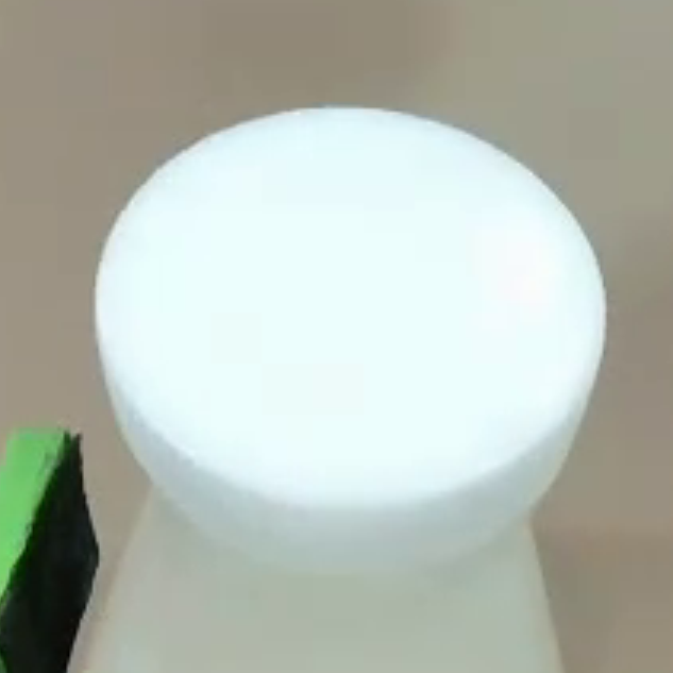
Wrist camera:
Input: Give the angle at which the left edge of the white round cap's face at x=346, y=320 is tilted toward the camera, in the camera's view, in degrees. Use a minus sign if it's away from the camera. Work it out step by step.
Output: Normal (right, down, forward): [0.01, -0.57, -0.82]
Result: 1
